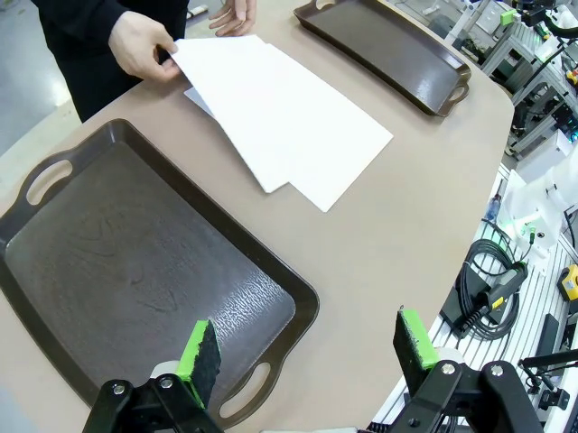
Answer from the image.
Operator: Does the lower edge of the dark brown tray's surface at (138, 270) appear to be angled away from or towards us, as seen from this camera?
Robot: towards us
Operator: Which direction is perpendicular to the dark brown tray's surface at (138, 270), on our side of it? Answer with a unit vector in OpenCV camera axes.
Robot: [0.22, -0.38, -0.90]
